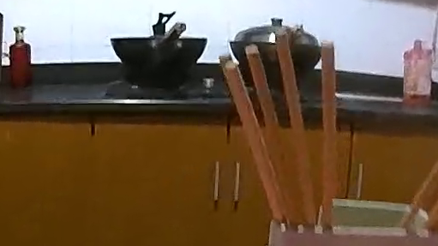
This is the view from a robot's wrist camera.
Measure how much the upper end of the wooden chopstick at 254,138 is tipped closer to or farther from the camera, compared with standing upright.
Closer to the camera by 22°.

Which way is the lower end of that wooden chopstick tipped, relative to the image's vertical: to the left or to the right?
To the right.

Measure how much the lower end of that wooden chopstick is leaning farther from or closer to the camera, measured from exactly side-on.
Farther from the camera by 29°.

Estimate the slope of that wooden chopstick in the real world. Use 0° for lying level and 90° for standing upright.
61°.

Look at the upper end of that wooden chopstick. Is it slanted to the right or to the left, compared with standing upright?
To the left.

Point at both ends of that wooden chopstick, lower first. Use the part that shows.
281,223 and 225,54

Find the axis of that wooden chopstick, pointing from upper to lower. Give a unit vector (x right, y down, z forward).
x=0.31, y=0.85, z=0.43

